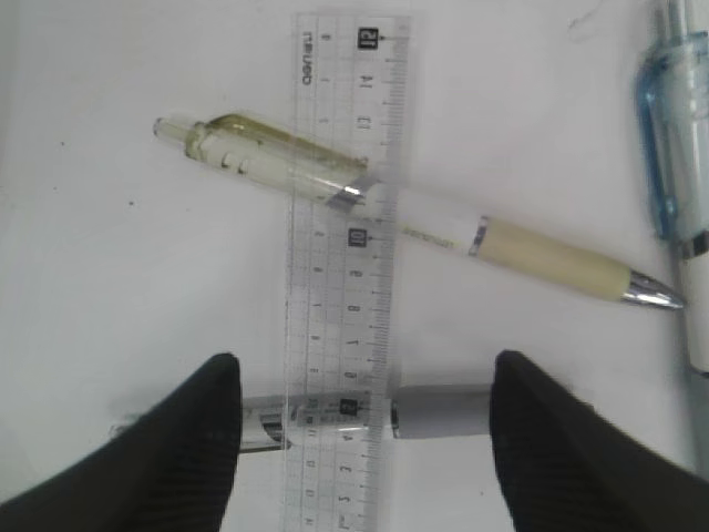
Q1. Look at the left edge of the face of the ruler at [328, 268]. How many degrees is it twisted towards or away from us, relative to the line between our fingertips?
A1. Away by 10 degrees.

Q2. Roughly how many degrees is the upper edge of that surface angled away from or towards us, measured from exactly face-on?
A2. Towards by 15 degrees.

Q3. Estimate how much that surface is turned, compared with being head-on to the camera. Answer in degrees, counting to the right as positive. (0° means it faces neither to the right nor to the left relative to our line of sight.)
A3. -14

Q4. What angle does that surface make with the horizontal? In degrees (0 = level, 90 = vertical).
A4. 0 degrees.

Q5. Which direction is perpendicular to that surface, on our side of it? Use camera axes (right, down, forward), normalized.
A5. x=-0.19, y=0.25, z=-0.95

